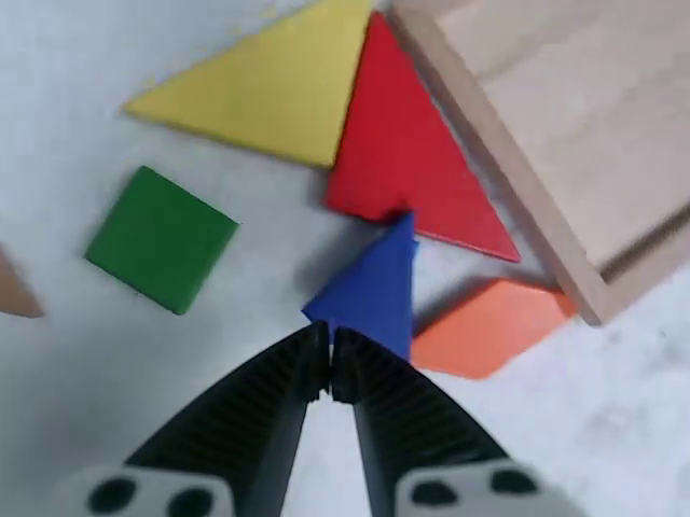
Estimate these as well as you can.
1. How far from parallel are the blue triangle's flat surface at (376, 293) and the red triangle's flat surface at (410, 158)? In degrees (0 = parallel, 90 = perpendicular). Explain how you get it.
Normal (right, down, forward): x=0.03, y=0.01, z=-1.00
Other normal: x=0.09, y=0.01, z=-1.00
Result: 3°.
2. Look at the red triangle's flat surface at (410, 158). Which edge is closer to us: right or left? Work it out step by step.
Normal (right, down, forward): x=0.09, y=0.01, z=-1.00
Result: Left.
